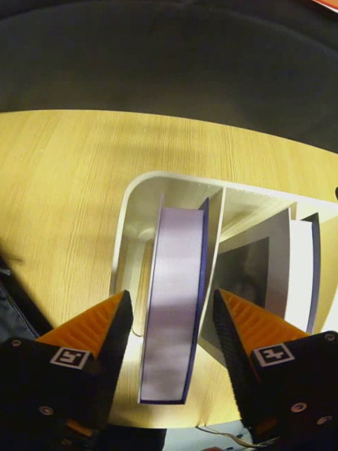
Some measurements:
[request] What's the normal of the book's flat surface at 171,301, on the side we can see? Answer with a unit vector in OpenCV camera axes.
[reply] x=0.15, y=-0.24, z=-0.96
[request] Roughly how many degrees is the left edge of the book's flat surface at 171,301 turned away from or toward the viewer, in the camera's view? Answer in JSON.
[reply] {"direction": "toward", "degrees": 10}
